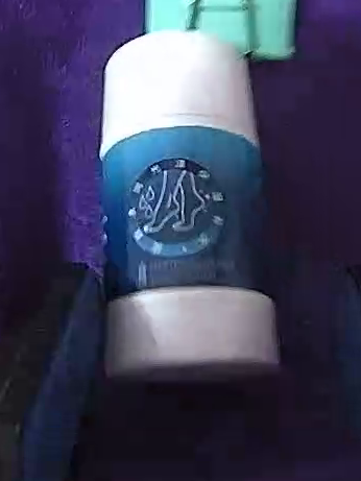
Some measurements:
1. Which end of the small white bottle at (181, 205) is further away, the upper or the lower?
the upper end
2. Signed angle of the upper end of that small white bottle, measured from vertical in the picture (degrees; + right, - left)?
-2
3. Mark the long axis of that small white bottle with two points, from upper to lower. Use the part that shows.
(175, 31) and (189, 379)
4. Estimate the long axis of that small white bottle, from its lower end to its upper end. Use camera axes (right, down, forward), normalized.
(-0.04, -0.95, 0.30)
